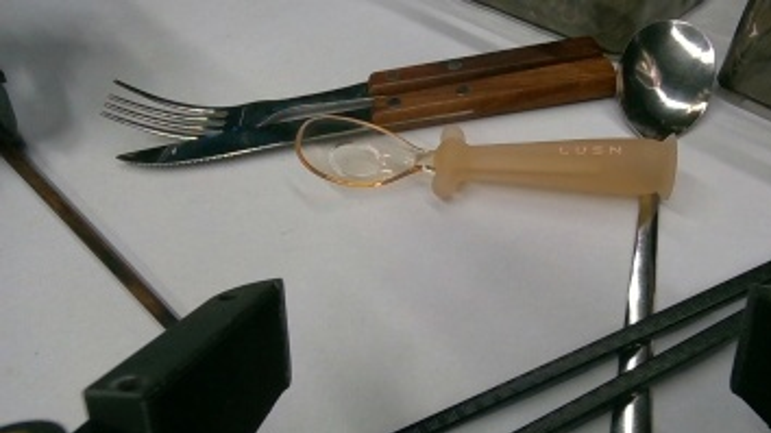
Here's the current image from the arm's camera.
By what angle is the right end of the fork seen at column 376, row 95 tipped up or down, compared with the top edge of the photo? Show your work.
Ends: right column 613, row 62; left column 110, row 134
Result: Up by 8 degrees.

